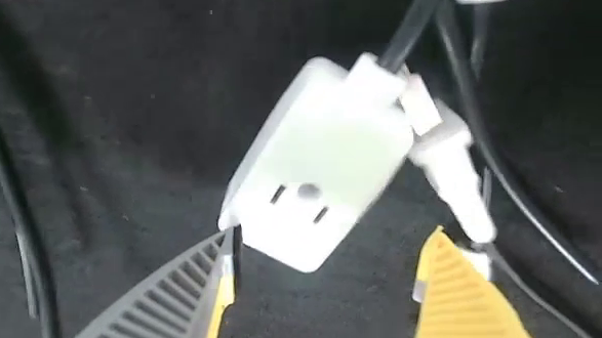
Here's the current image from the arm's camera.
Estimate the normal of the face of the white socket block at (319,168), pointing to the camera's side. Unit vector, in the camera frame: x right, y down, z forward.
x=0.03, y=0.42, z=-0.91

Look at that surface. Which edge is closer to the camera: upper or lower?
the upper edge

